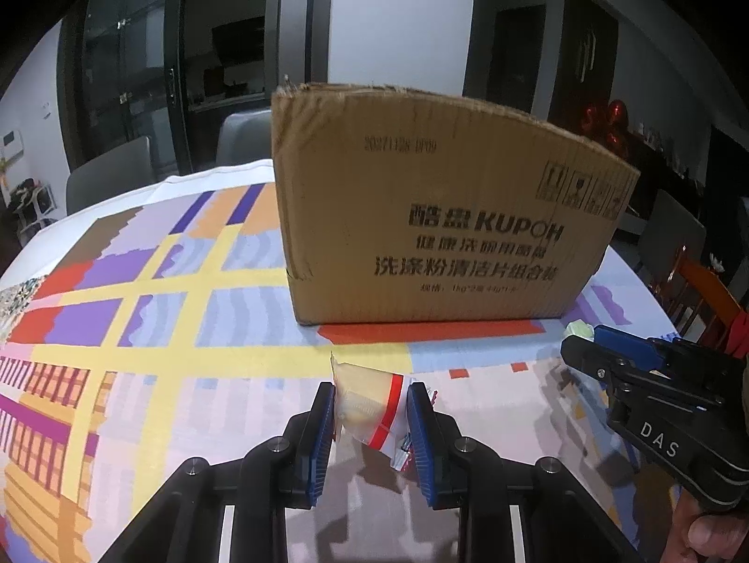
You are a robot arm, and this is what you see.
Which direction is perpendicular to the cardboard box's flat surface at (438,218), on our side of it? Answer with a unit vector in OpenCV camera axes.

[0.09, 0.66, -0.74]

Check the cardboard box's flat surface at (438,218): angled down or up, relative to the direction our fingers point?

Down

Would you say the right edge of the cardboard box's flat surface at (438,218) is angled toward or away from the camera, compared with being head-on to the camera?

Away from the camera

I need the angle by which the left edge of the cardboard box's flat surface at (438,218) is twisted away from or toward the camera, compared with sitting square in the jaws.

4 degrees toward the camera

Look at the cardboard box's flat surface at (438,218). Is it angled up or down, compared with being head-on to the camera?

Down

